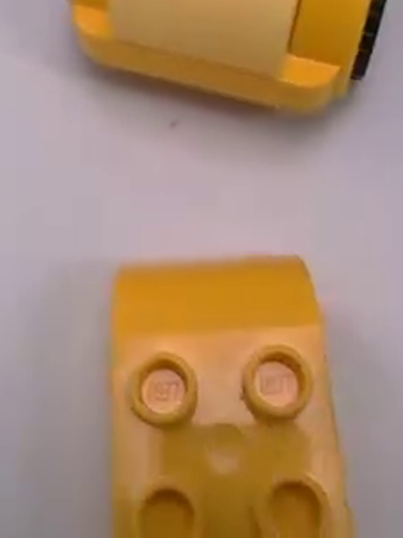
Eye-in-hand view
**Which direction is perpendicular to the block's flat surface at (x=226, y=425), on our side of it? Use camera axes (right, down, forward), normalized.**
(0.00, -0.31, -0.95)

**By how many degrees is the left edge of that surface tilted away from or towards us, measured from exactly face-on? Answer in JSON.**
{"direction": "towards", "degrees": 2}

